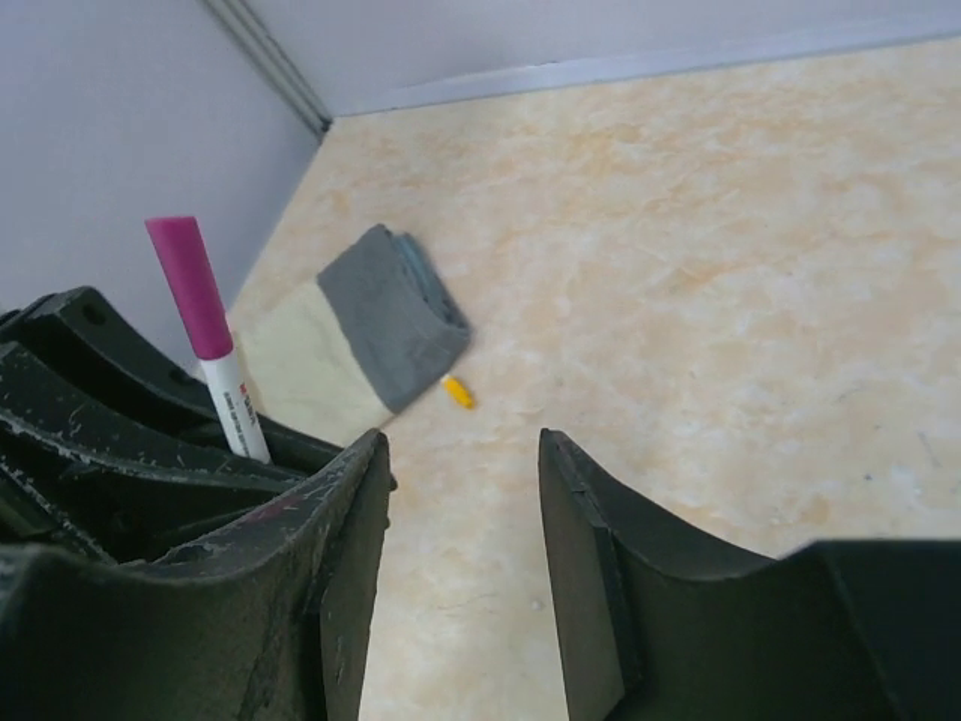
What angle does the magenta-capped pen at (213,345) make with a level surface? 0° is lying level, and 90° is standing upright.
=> 56 degrees.
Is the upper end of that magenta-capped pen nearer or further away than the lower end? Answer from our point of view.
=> Nearer.
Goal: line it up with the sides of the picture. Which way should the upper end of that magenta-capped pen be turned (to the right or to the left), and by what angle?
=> Turn it 19 degrees right.
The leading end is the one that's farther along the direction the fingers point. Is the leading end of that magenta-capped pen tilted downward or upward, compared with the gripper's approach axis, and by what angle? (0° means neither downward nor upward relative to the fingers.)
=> 72 degrees up.
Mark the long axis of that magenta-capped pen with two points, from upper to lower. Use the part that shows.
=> (169,215) and (255,467)
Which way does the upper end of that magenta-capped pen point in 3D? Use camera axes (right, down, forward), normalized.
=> [-0.06, -0.85, -0.52]
